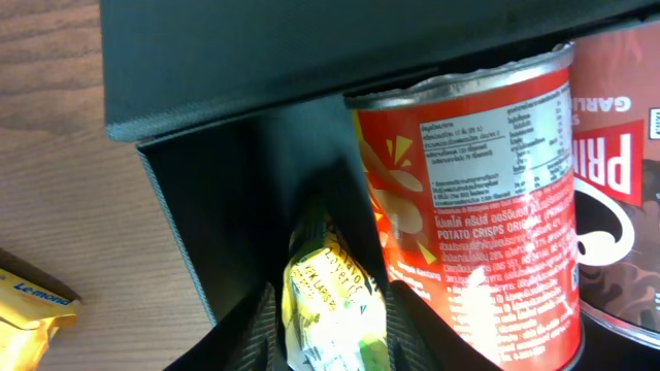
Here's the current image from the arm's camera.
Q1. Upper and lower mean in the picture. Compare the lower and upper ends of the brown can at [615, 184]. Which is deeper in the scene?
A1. the lower end

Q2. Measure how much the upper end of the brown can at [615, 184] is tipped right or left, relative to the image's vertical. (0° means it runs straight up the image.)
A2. 2 deg left

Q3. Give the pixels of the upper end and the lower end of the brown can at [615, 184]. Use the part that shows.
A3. [611, 31] and [620, 338]

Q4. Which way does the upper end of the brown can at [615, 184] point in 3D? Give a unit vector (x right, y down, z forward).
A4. [-0.24, -0.94, -0.26]

